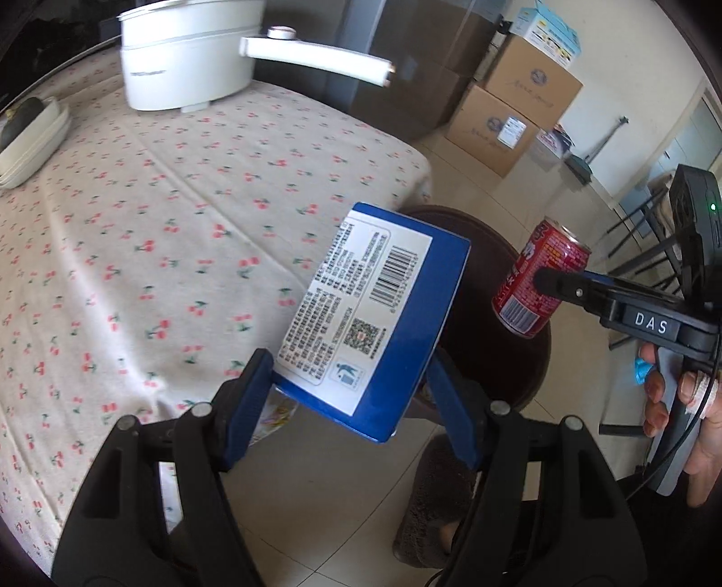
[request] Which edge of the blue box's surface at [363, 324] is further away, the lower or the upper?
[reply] the upper edge
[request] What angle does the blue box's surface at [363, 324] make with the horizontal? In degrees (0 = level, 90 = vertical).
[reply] 23 degrees
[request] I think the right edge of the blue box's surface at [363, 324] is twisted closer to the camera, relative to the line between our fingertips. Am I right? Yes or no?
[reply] yes
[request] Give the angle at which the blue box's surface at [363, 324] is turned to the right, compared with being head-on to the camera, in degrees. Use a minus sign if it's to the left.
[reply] -5
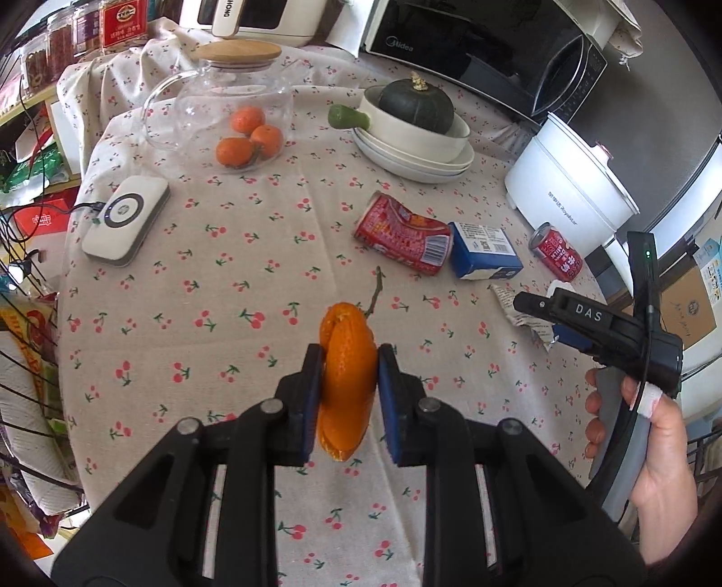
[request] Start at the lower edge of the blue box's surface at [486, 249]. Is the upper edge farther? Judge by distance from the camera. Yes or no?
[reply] yes
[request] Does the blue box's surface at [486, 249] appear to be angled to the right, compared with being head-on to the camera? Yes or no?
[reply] yes
